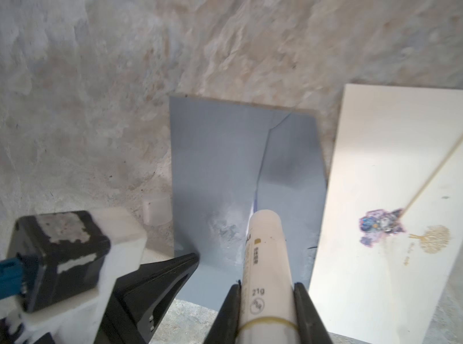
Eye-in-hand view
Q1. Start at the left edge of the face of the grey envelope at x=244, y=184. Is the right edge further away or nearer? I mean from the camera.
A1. Nearer.

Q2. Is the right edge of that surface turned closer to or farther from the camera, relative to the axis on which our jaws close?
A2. Closer.

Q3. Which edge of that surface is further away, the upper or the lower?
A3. Lower.

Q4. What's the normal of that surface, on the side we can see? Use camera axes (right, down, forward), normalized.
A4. x=-0.37, y=0.21, z=-0.91

